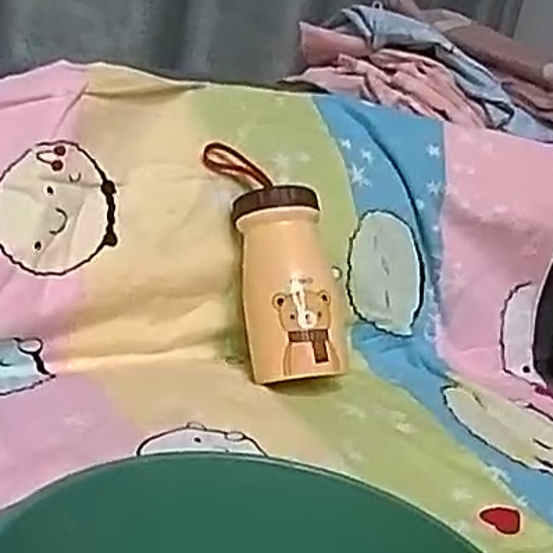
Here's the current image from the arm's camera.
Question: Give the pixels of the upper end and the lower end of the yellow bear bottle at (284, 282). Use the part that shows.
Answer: (267, 180) and (299, 384)

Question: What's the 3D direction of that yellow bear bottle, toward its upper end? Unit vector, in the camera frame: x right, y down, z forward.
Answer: x=-0.13, y=-0.95, z=0.28

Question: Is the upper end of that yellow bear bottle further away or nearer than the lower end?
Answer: further away

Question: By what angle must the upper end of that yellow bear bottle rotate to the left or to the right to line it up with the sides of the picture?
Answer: turn it to the right by 9°

